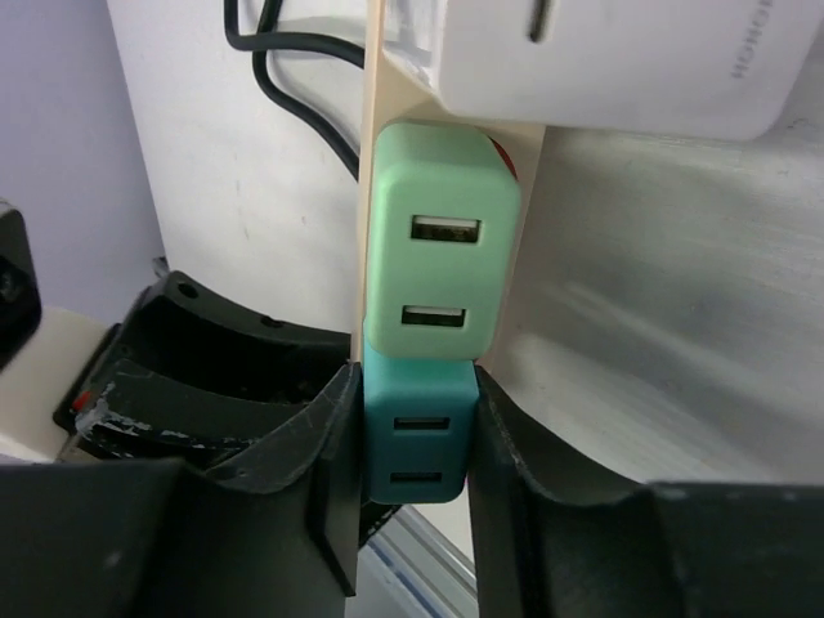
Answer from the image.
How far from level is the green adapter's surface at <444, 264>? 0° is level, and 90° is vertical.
52°.
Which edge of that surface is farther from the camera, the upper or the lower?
Lower.
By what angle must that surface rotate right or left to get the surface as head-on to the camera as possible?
Turn it 4° left.
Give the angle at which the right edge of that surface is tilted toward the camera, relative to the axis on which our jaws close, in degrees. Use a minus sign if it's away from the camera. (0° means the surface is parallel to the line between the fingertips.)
-2
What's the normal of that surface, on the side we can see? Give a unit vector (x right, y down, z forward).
[0.01, 0.50, -0.86]
